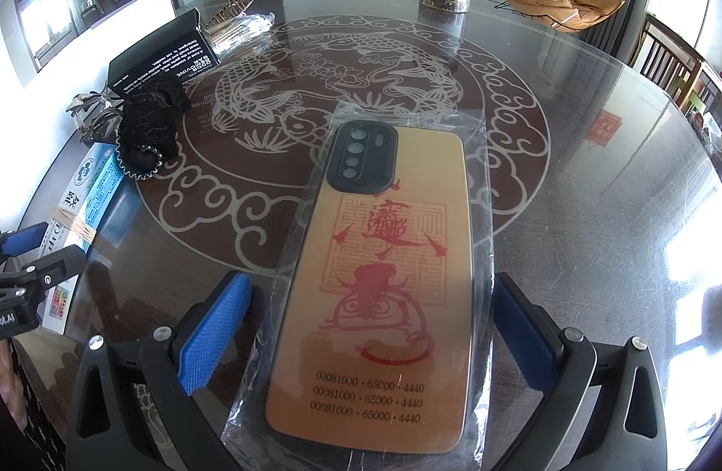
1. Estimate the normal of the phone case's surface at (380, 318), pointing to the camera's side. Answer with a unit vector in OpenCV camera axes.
x=-0.02, y=-0.53, z=-0.85
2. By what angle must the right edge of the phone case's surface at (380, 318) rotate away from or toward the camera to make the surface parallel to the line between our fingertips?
turn it 1° away from the camera
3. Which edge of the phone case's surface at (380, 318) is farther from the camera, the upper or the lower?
the upper edge
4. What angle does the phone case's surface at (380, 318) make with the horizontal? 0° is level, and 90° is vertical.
5°
